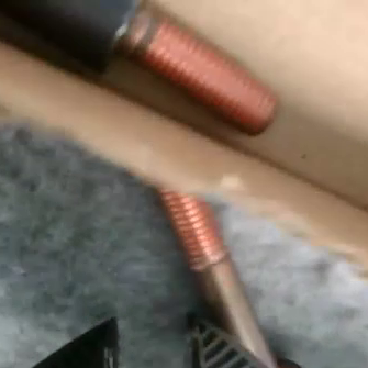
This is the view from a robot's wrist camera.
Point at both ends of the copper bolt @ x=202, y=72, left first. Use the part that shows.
x=129, y=22 and x=272, y=120

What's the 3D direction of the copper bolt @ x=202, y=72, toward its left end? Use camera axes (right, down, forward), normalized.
x=-0.82, y=-0.49, z=-0.30

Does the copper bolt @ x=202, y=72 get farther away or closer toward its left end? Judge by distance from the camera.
Closer

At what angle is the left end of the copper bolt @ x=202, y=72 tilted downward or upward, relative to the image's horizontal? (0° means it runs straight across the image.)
Up by 34 degrees

